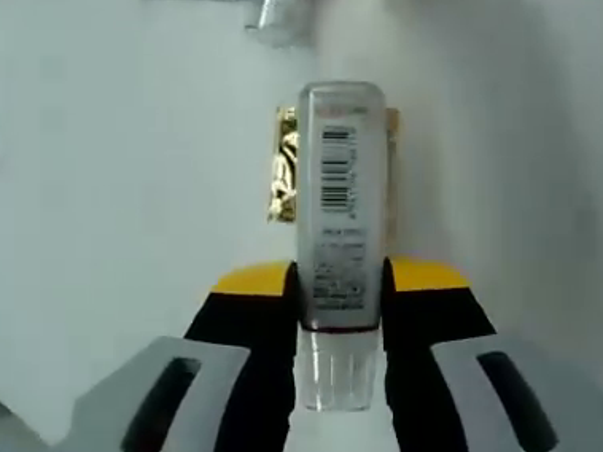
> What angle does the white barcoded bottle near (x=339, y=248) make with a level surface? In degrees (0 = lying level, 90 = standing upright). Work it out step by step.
Ends: lower (x=339, y=409); upper (x=336, y=83)
Axis, upper to lower (right, down, forward): [0.02, 0.98, 0.20]
Up: [-0.24, 0.16, -0.96]
Result: 2 degrees
